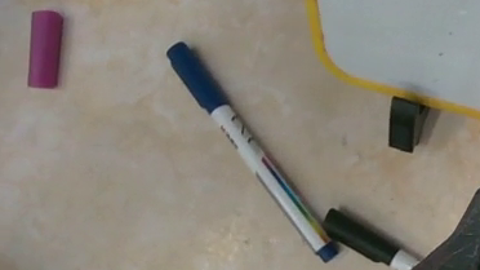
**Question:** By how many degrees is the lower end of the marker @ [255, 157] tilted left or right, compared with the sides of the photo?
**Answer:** 37° right

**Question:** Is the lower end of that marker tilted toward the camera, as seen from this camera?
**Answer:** Yes

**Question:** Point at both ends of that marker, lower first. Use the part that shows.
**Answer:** [331, 258] and [172, 45]

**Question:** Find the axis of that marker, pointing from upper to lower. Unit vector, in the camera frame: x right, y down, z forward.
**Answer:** [0.53, 0.79, -0.32]

